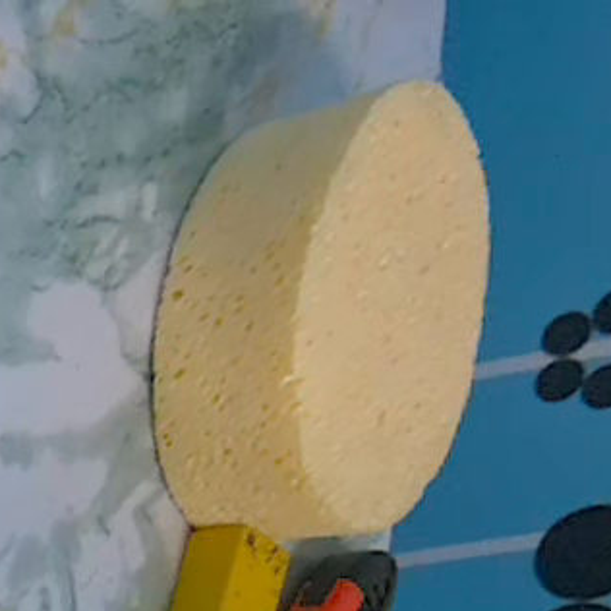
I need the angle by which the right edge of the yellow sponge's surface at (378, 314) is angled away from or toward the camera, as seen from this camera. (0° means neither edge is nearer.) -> 66 degrees away from the camera
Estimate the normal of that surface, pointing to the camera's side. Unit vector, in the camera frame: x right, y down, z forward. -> [0.90, -0.08, -0.43]
